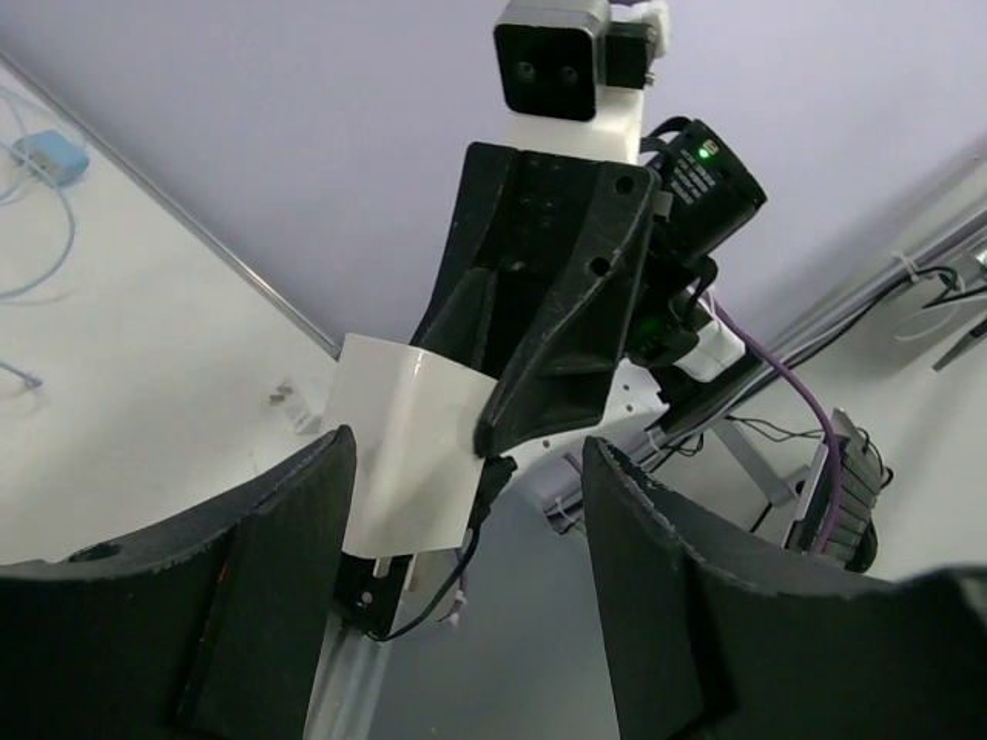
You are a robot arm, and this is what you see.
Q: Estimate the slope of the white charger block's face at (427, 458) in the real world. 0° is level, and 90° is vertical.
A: 47°
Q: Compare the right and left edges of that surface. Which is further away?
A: the right edge
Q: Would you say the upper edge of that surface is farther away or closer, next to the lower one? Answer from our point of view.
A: closer
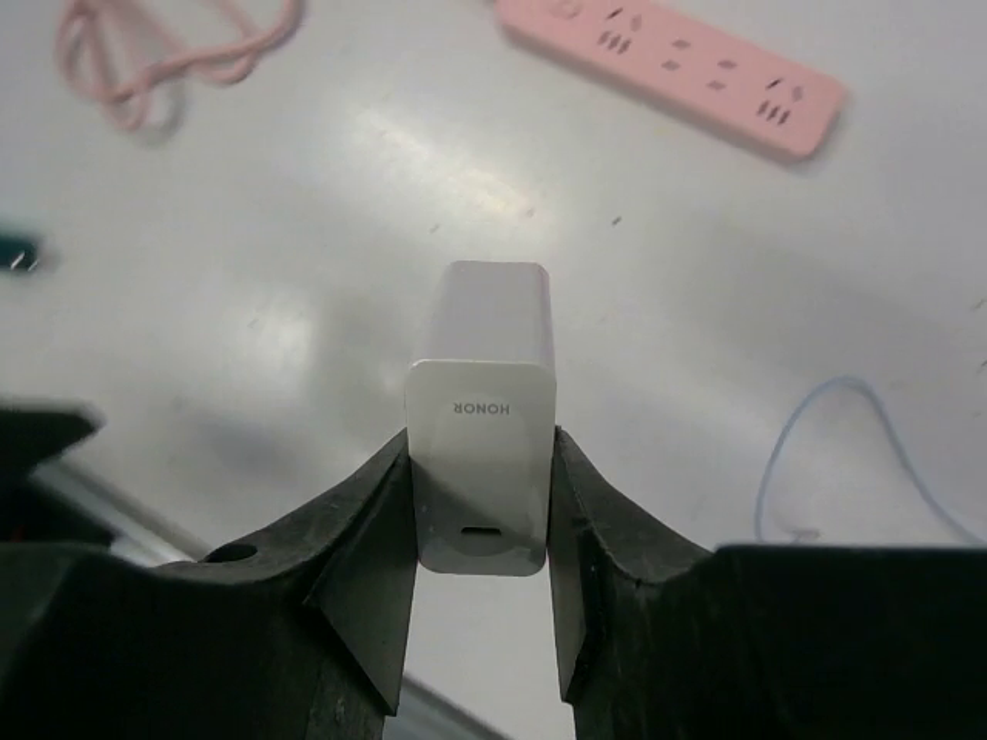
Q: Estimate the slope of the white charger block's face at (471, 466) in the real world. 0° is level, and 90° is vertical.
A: 18°
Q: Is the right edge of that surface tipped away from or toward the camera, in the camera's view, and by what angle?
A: toward the camera by 6°
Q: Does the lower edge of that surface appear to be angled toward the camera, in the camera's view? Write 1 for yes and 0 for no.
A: 0
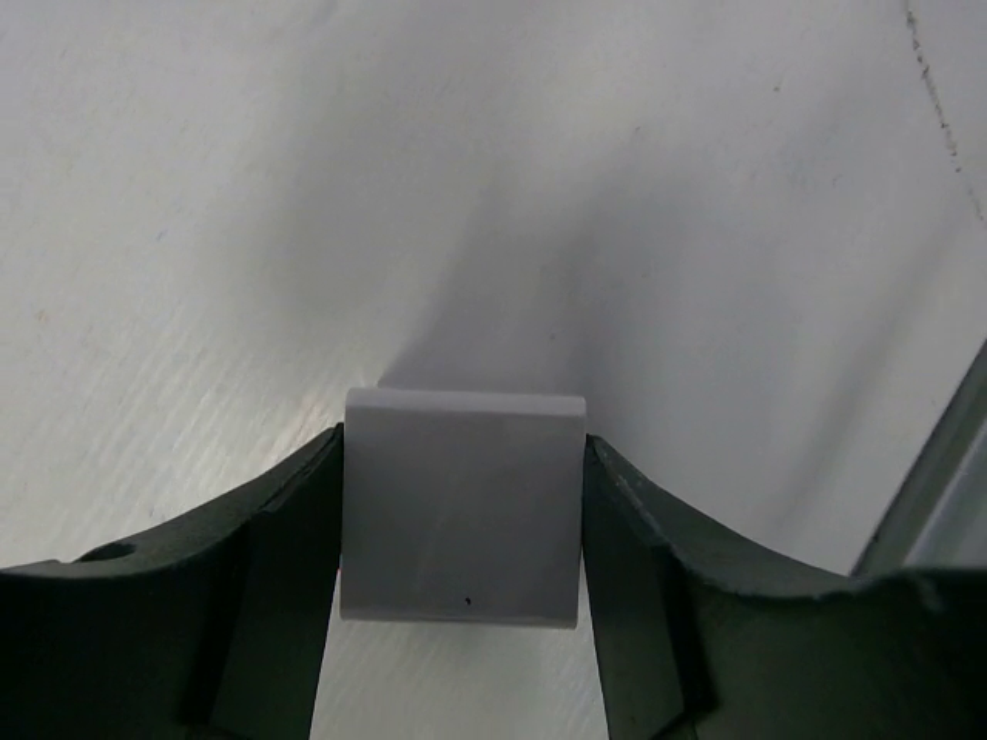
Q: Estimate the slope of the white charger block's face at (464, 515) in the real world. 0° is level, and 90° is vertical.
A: 1°
